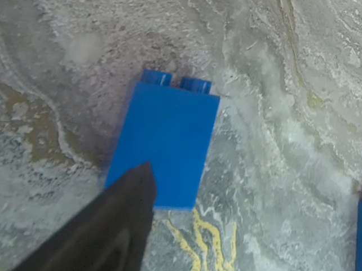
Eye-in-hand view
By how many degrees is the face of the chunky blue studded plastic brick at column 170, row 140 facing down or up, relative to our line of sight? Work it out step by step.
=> Normal (right, down, forward): (0.17, 0.16, -0.97)
Result: 10° down
